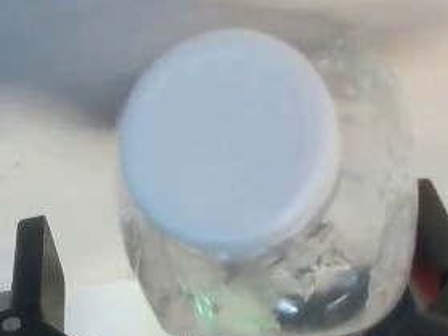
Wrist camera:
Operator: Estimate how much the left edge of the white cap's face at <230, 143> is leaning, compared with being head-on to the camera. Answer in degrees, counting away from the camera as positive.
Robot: 5
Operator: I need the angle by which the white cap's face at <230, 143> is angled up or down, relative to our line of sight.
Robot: 14° up.
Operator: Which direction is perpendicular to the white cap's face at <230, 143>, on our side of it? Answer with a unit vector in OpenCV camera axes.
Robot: [-0.09, -0.22, -0.97]
